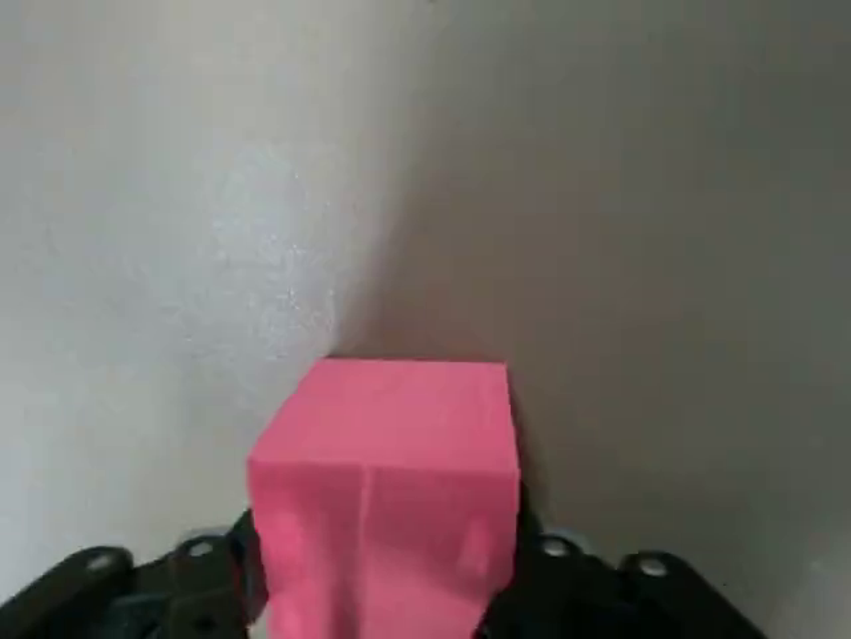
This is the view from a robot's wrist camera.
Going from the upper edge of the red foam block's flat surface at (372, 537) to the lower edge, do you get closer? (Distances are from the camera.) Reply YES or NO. NO
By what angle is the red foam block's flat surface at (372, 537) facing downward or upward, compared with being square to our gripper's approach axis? downward by 9°
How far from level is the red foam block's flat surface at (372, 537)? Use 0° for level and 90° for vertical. 5°
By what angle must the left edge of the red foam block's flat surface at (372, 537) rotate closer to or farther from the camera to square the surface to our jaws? turn it closer to the camera by 2°
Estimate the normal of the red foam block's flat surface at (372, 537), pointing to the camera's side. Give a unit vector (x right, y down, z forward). [-0.06, 0.27, -0.96]
